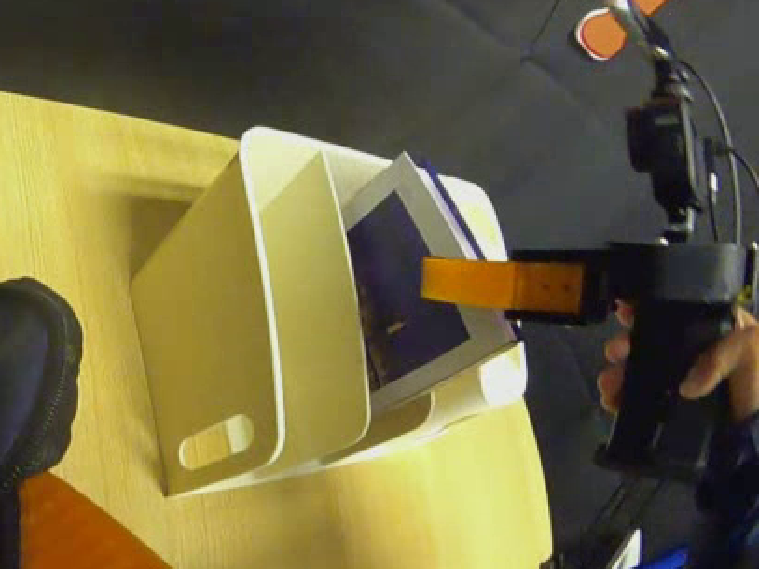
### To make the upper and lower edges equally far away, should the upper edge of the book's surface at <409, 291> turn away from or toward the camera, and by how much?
turn it toward the camera by 4°

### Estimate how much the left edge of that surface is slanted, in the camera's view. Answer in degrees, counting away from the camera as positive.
36

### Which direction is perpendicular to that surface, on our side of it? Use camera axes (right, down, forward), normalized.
(-0.62, -0.07, -0.78)

